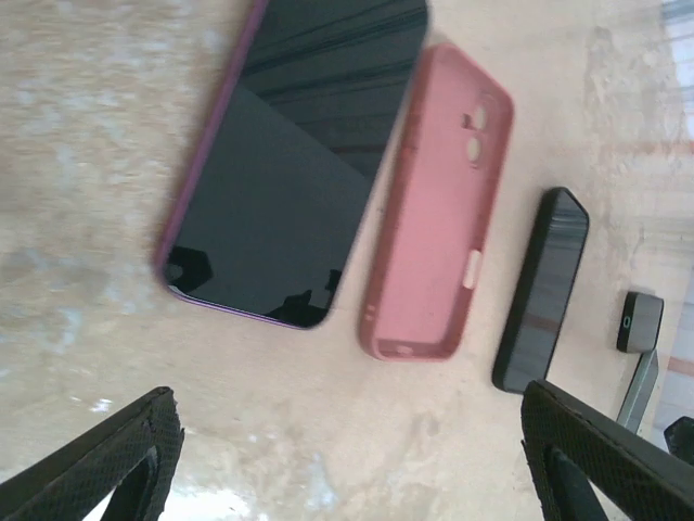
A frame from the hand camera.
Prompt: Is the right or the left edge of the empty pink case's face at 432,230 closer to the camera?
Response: the left edge

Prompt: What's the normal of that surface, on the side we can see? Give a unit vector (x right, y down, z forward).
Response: [0.66, 0.15, -0.73]

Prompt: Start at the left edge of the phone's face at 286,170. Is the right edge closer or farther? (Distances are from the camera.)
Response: farther

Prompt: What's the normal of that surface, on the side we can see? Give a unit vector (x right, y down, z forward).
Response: [0.66, 0.17, -0.73]

